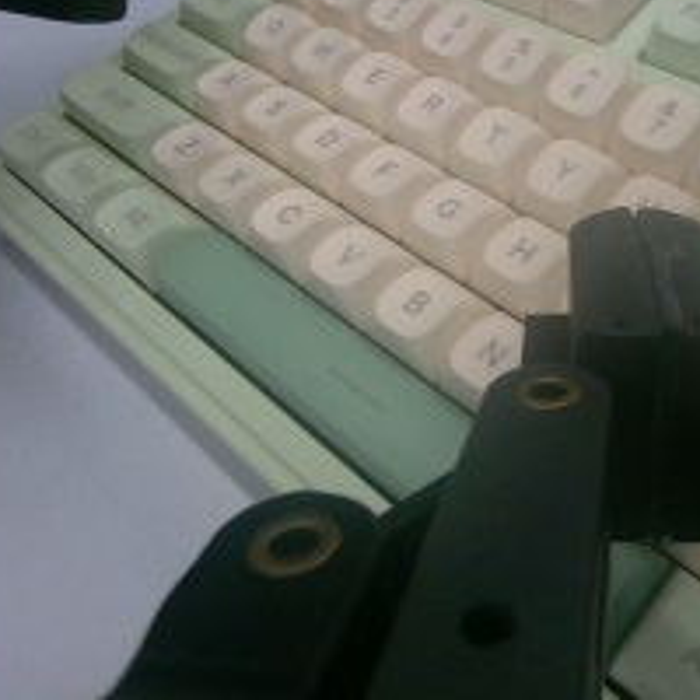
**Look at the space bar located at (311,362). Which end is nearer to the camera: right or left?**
the right end

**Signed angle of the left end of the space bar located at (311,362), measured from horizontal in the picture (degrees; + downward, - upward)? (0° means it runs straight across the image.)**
-38

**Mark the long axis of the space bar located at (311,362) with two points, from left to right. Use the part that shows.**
(163,245) and (448,468)

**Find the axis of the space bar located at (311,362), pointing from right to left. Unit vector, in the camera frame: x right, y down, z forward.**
(-0.62, -0.48, 0.62)

